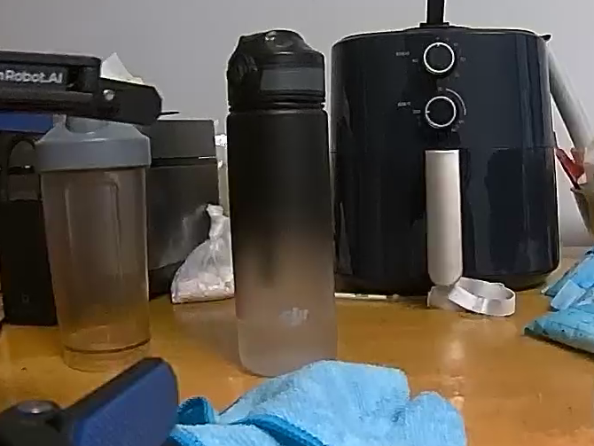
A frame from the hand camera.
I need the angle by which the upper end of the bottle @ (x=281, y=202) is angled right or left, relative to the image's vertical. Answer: 3 degrees left
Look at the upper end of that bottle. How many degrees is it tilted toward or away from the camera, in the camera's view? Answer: 6 degrees toward the camera
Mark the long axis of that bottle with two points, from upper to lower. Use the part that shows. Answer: (x=276, y=30) and (x=291, y=374)
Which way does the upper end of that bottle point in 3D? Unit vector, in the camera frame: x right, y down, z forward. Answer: x=-0.04, y=-0.99, z=-0.12
